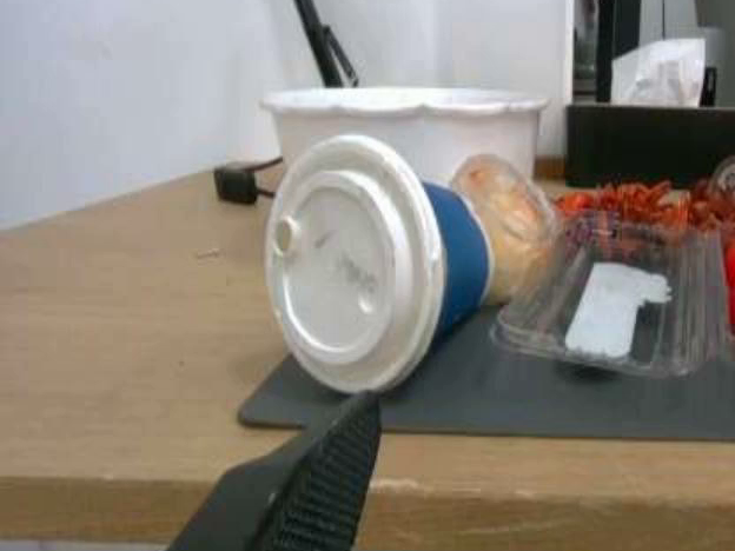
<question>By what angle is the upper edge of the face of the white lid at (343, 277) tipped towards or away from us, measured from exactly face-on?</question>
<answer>towards by 1 degree</answer>
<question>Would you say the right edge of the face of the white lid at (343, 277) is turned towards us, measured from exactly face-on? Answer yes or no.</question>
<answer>yes</answer>
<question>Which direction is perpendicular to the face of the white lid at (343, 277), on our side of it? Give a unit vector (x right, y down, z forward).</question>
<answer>(-0.55, 0.02, -0.84)</answer>
